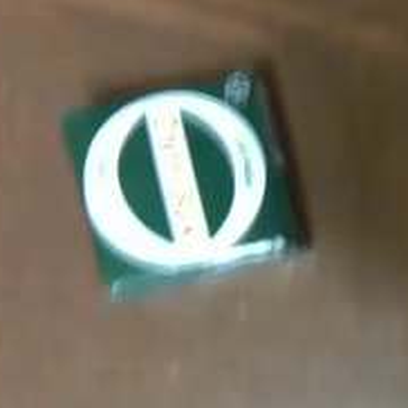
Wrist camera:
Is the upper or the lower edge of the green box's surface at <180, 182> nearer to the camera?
lower
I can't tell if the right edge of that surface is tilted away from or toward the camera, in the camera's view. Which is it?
toward
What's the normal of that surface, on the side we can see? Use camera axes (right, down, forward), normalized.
[-0.23, -0.20, -0.95]
